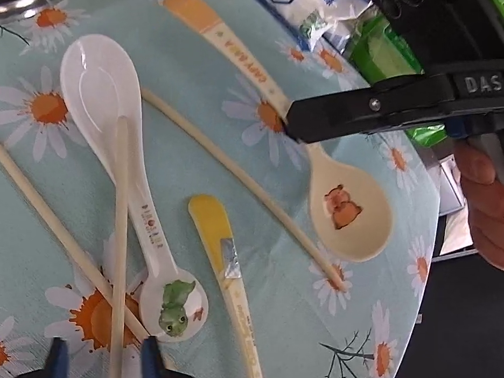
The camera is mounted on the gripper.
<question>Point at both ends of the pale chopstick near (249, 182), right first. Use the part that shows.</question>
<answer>(343, 289) and (140, 90)</answer>
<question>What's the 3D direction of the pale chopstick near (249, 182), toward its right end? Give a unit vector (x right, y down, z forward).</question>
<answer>(0.71, 0.68, 0.18)</answer>
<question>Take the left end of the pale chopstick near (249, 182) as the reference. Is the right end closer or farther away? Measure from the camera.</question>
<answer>farther away</answer>
